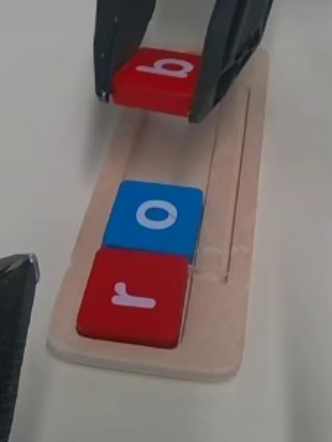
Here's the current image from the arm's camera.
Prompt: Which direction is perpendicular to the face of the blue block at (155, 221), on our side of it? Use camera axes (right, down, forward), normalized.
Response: (-0.02, -0.64, -0.77)

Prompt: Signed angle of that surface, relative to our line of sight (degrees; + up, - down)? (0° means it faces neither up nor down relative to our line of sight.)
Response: 40

